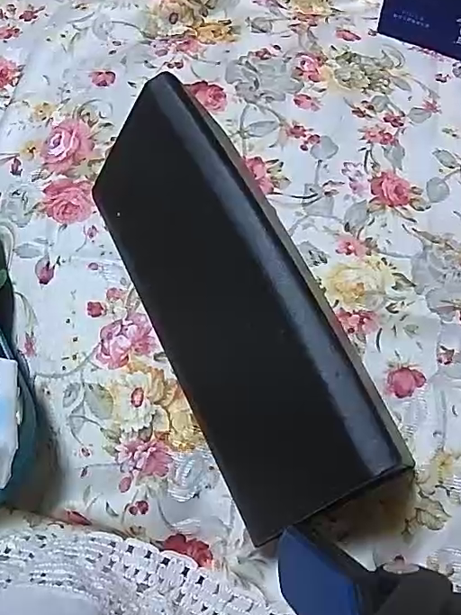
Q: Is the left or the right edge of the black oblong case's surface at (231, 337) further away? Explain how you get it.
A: Normal (right, down, forward): [-0.77, 0.12, -0.63]
Result: the left edge
